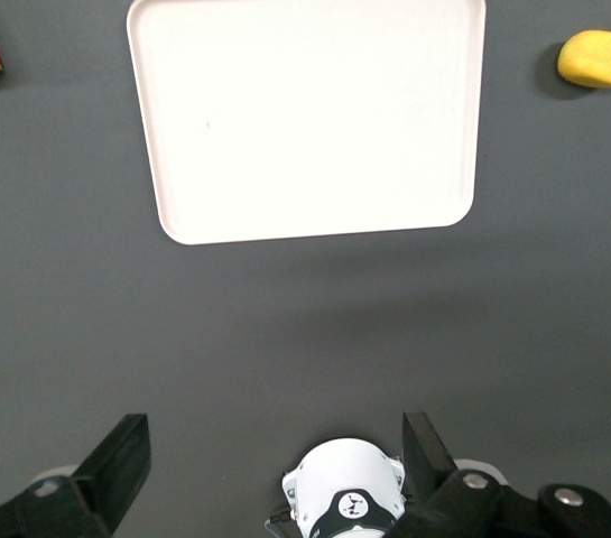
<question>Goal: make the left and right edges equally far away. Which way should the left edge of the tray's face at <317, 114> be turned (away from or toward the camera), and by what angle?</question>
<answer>turn it 4° away from the camera</answer>
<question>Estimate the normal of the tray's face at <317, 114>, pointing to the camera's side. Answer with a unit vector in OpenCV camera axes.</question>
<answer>(0.05, 0.31, -0.95)</answer>
